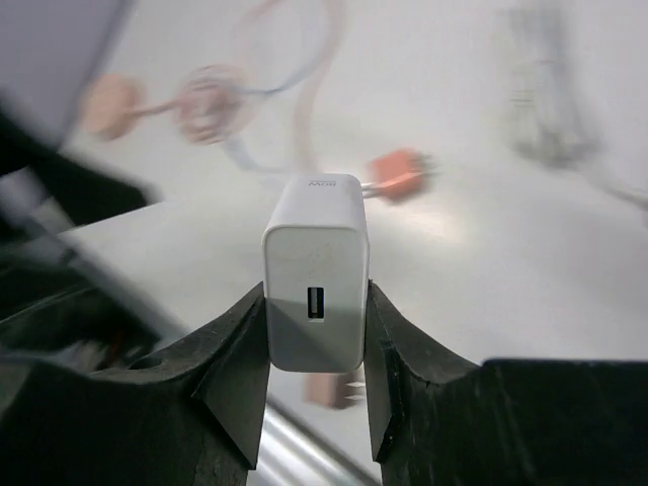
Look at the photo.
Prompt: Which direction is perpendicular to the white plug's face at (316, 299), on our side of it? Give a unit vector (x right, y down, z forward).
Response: (-0.03, 0.41, -0.91)

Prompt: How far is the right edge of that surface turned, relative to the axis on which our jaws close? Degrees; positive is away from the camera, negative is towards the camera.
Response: 0

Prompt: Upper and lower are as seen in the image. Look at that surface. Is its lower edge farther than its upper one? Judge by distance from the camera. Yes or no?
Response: Yes

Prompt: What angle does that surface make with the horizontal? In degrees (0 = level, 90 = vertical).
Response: 41°

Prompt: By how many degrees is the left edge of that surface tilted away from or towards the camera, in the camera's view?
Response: 3° away from the camera

